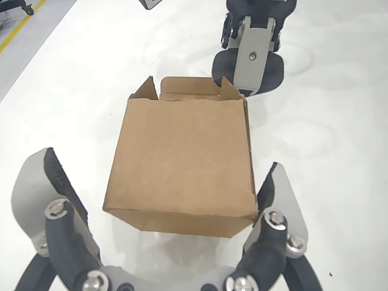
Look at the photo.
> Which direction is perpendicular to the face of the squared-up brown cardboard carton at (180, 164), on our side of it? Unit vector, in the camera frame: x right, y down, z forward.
[0.05, -0.50, -0.86]
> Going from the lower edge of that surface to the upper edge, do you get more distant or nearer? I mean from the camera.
More distant
